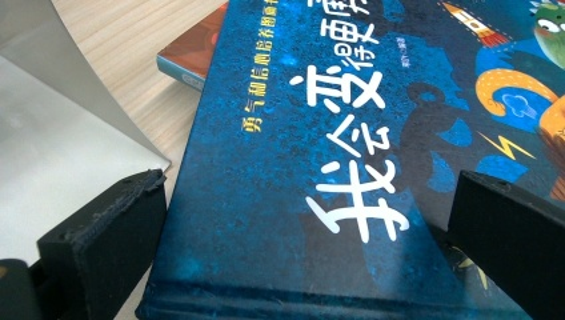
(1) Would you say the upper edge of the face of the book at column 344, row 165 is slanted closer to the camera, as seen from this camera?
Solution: No
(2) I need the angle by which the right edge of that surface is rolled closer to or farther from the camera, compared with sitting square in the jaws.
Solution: Farther from the camera by 5°
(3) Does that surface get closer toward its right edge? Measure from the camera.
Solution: No
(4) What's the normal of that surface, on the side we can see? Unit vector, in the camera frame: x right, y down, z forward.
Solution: [0.10, -0.52, -0.85]
